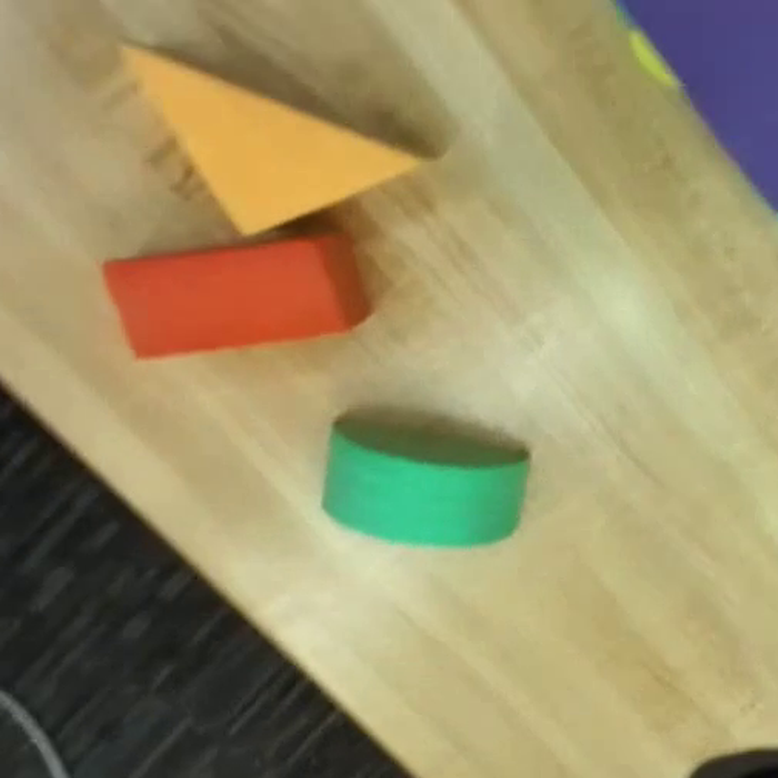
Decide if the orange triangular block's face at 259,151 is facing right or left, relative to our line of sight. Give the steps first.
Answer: Normal (right, down, forward): (-0.20, 0.15, -0.97)
Result: Left.
